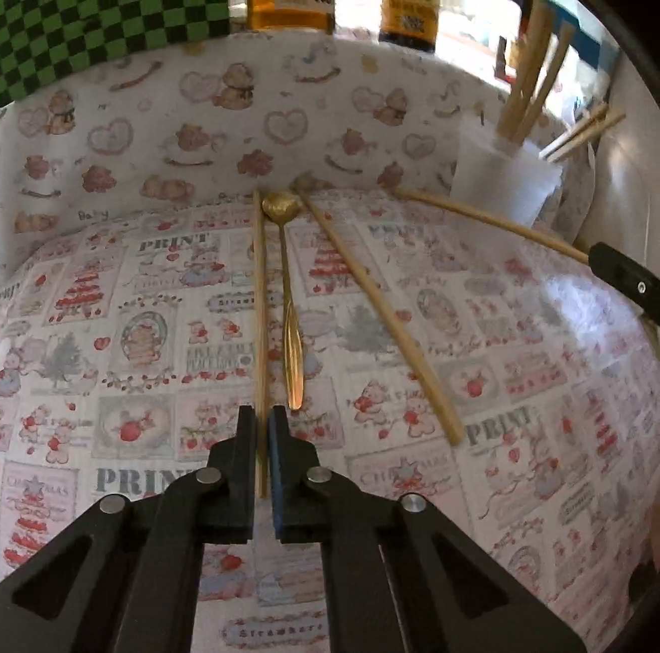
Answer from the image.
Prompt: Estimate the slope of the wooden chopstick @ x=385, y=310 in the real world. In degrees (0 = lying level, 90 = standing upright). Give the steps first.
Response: Ends: upper x=293, y=187; lower x=459, y=443
Axis, lower to upper (right, down, forward): [-0.40, -0.76, 0.51]
Up: [0.15, -0.62, -0.77]
Result: 1 degree

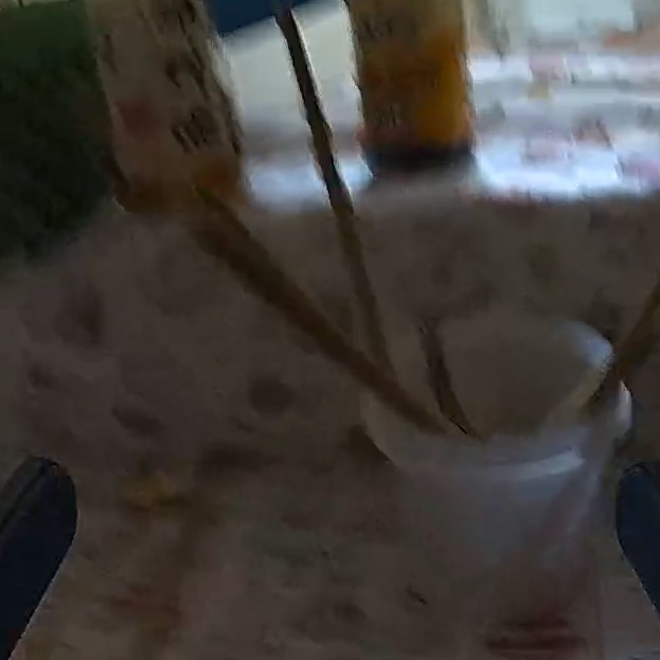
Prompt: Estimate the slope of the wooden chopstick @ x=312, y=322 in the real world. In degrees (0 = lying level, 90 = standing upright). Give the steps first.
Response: Ends: right x=440, y=436; left x=185, y=207
Axis, left to right (right, down, forward): [0.51, 0.46, 0.73]
Up: [-0.13, -0.89, -0.43]
Result: 52 degrees

